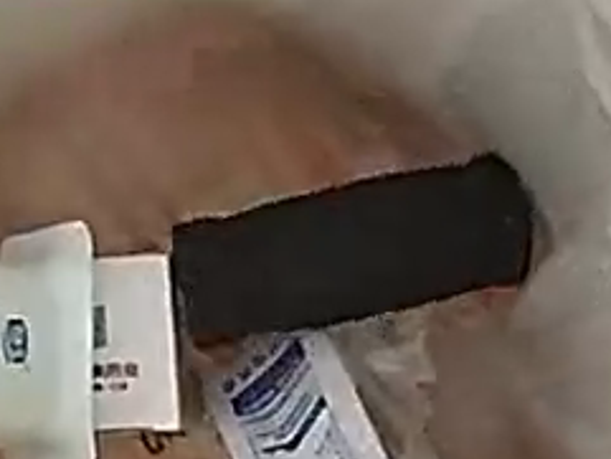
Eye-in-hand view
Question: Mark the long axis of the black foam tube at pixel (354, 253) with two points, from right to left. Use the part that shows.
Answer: (538, 212) and (171, 295)

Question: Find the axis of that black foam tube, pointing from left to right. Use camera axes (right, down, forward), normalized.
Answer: (0.97, -0.23, -0.04)

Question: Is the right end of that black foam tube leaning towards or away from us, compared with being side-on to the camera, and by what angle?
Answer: towards by 1 deg

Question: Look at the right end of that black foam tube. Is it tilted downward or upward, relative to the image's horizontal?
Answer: up

